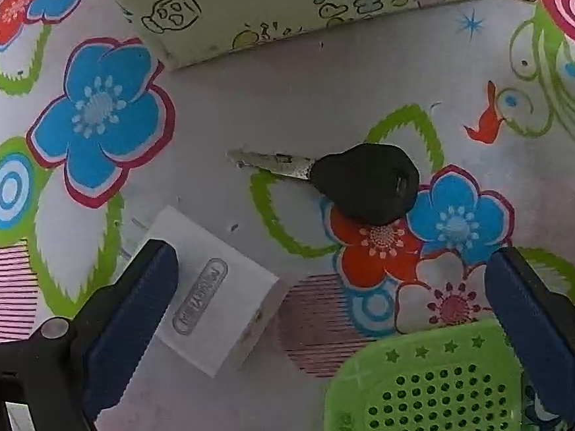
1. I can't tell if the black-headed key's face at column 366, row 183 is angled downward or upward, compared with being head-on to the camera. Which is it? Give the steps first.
Normal (right, down, forward): x=-0.15, y=-0.21, z=-0.97
Result: Up.
